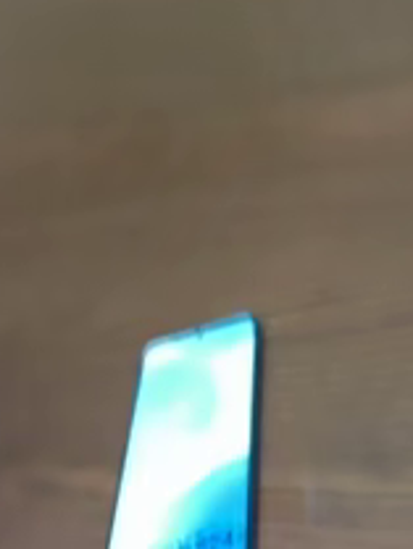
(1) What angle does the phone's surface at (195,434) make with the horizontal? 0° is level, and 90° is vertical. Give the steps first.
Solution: Normal (right, down, forward): x=-0.41, y=-0.70, z=-0.59
Up: x=-0.38, y=-0.71, z=-0.59
Result: 2 deg.
